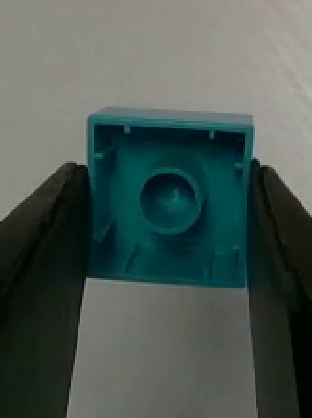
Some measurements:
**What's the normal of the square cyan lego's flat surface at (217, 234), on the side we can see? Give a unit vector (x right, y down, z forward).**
(-0.10, 0.21, -0.97)

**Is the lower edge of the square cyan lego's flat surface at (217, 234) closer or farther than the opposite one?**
farther

